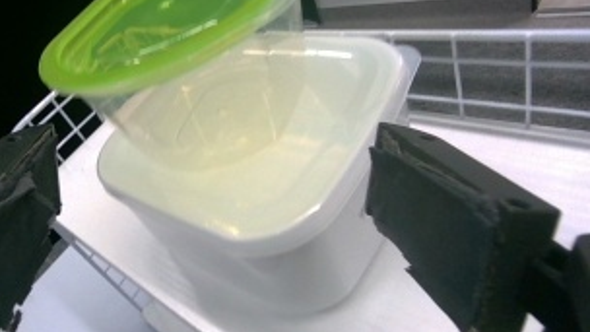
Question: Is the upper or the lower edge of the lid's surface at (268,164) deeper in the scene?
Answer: upper

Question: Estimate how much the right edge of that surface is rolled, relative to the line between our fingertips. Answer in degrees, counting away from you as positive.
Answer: -25

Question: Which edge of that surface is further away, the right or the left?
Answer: left

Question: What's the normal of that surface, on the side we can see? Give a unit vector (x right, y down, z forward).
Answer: [-0.25, -0.66, -0.71]

